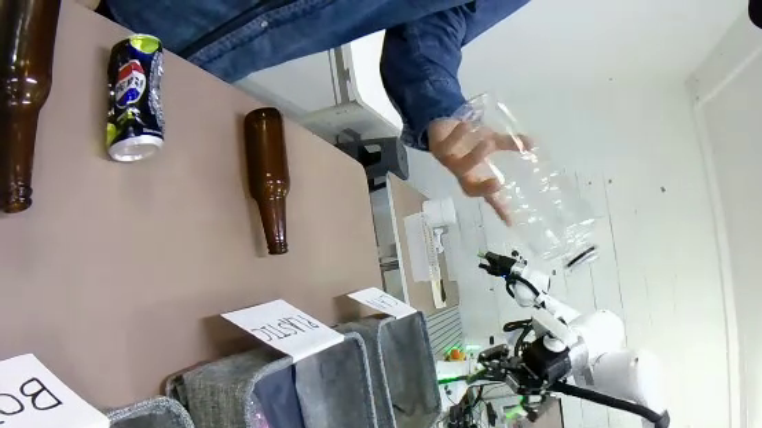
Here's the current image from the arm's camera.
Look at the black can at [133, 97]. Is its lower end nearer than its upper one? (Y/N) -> Y
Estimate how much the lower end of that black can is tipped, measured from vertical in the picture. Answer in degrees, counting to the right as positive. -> 0
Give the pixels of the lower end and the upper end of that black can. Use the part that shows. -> [135, 160] and [135, 35]
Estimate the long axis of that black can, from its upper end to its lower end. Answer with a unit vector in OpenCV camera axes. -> (0.15, 0.98, -0.15)
